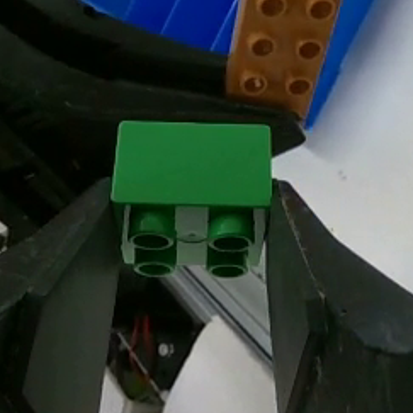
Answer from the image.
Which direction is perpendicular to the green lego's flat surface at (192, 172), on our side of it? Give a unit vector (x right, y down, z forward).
(0.03, -0.52, -0.85)

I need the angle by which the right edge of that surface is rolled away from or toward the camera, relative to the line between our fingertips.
away by 3°

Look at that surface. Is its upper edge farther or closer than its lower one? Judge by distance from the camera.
farther

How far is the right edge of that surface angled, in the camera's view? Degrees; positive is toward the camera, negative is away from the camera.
-1

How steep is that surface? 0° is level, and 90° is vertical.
51°

